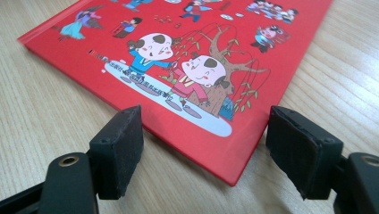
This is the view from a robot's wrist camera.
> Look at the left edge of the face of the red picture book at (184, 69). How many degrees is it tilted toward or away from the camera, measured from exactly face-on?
4° away
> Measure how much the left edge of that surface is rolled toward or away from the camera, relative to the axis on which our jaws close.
3° away
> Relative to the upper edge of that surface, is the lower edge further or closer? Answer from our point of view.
closer
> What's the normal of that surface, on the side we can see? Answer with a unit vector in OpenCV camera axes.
(-0.04, -0.49, -0.87)
